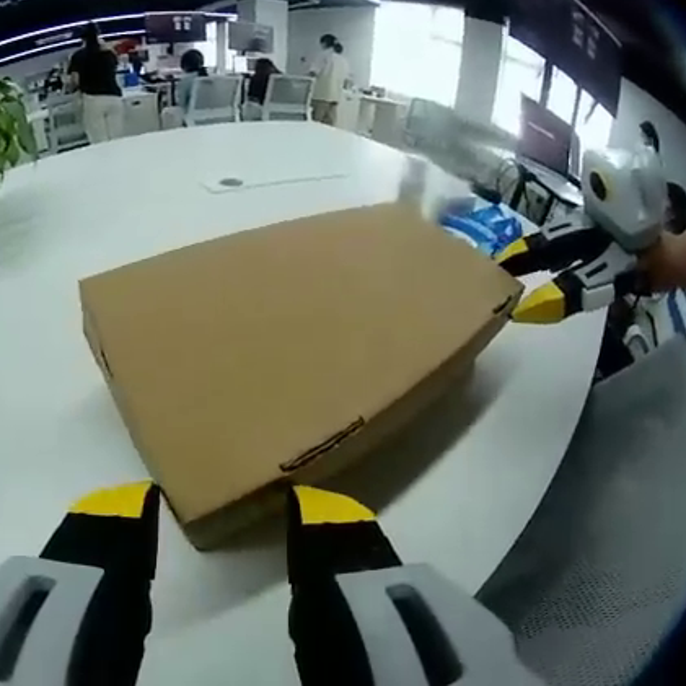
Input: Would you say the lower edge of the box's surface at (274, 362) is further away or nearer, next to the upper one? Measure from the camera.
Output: Nearer.
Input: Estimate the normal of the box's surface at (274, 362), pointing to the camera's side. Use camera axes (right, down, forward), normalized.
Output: x=0.23, y=-0.69, z=-0.69
